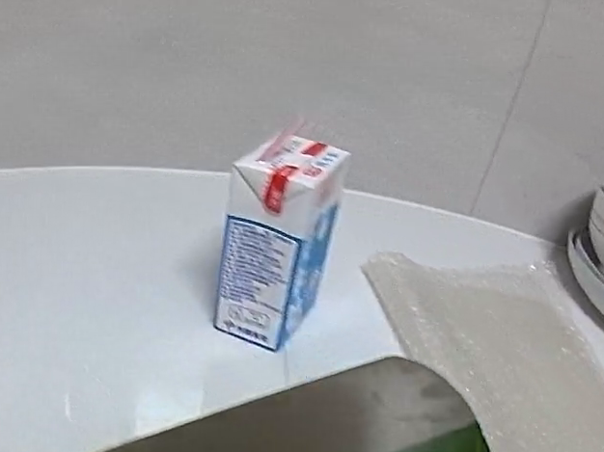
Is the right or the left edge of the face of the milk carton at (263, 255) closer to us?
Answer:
The right edge.
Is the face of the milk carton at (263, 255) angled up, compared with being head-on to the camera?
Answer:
Nope.
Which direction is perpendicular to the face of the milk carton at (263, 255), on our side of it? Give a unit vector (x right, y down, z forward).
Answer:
x=-0.33, y=0.38, z=-0.87
